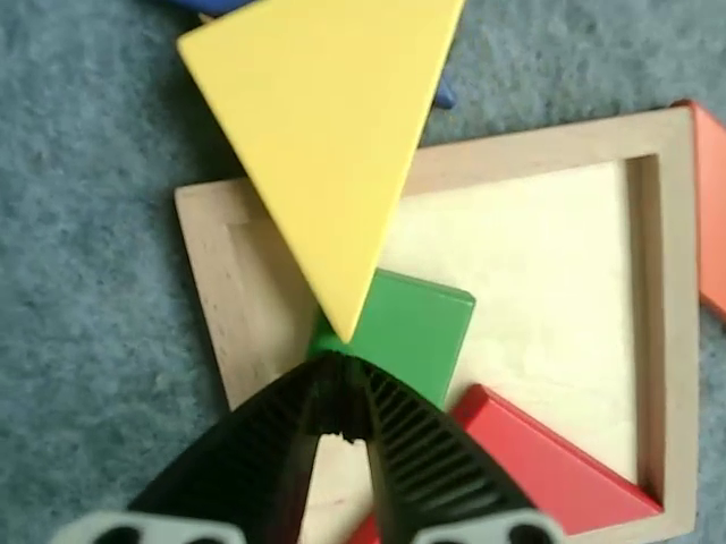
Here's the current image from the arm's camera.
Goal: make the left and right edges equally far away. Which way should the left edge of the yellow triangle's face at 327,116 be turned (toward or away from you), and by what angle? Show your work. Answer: Normal (right, down, forward): x=0.07, y=0.21, z=-0.98
Result: 0°
